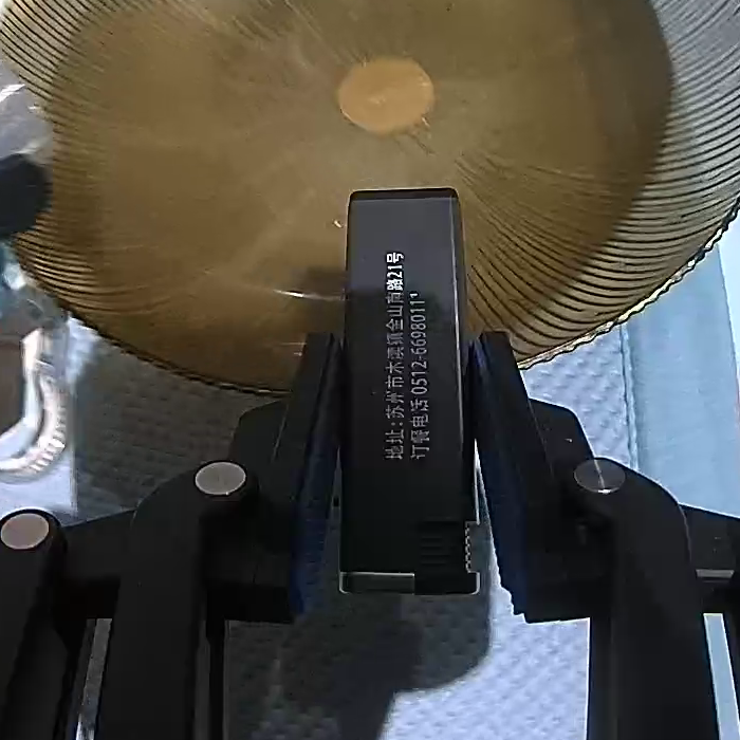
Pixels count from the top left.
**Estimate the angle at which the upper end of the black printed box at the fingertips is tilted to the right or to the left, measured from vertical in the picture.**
1° right

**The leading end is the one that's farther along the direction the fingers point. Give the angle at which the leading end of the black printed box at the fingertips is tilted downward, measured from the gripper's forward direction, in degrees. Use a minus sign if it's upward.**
-40

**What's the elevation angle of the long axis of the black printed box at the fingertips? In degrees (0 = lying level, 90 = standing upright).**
5°

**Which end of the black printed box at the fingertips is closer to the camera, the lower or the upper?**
lower

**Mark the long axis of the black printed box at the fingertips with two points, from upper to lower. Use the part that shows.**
(408, 188) and (402, 595)

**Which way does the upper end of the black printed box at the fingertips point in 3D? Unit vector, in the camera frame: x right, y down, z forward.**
(0.04, -0.94, 0.33)

